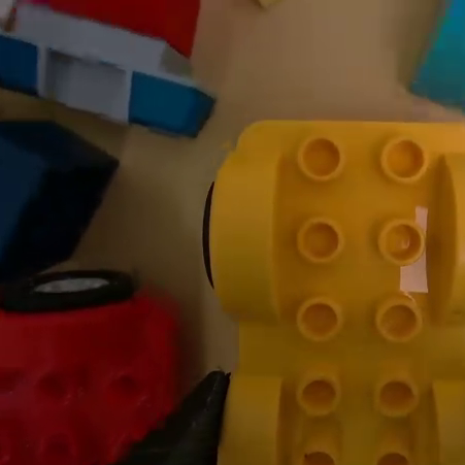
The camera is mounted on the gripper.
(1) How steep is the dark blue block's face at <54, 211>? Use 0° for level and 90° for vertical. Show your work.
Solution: Normal (right, down, forward): x=0.87, y=0.49, z=-0.07
Up: x=-0.25, y=0.12, z=-0.96
Result: 85 degrees.
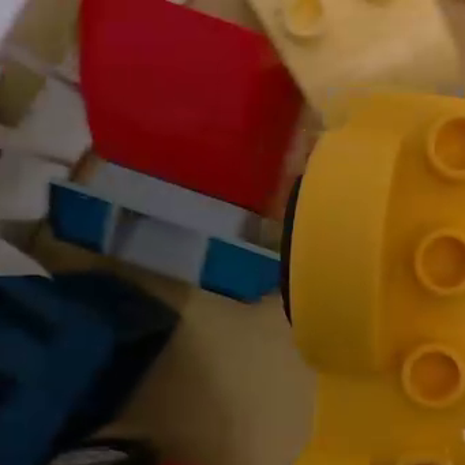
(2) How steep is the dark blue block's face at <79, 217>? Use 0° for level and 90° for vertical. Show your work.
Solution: Normal (right, down, forward): x=-0.37, y=0.14, z=-0.92
Up: x=-0.34, y=-0.10, z=-0.94
Result: 14 degrees.
